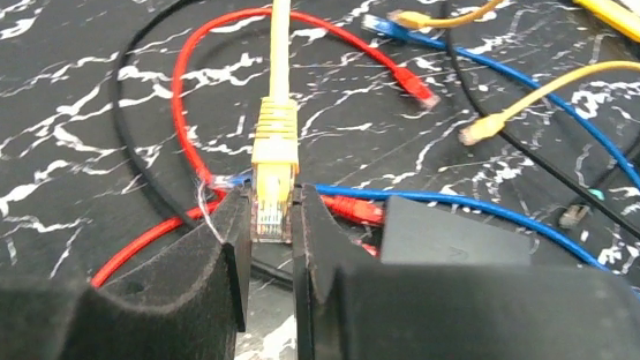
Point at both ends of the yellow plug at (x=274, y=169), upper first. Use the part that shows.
(x=278, y=98) and (x=270, y=242)
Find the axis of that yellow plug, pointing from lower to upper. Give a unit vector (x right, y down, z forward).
x=0.02, y=-0.93, z=0.38
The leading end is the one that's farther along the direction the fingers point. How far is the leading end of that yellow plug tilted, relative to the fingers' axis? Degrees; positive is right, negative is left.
3
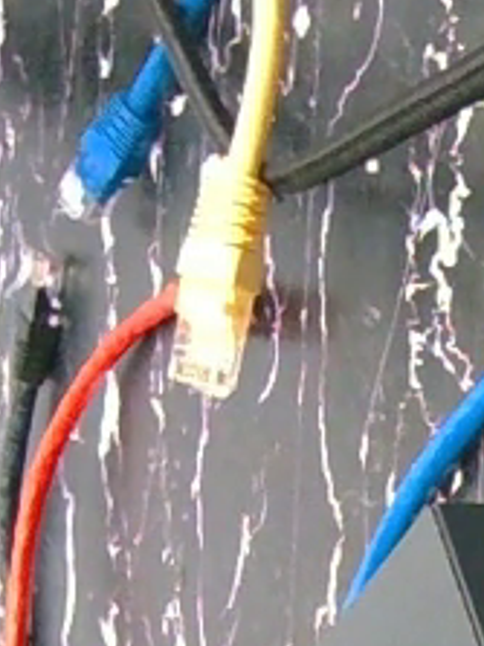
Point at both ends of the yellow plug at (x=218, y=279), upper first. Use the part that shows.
(x=233, y=161) and (x=203, y=394)
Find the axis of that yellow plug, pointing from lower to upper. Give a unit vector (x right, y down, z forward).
x=0.18, y=-0.98, z=-0.07
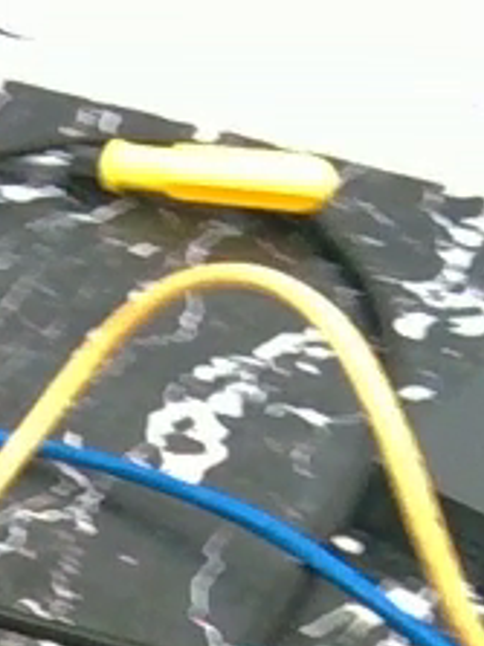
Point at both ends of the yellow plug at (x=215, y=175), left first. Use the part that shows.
(x=98, y=162) and (x=338, y=188)
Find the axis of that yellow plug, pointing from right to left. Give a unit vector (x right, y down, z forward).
x=-0.97, y=-0.21, z=0.15
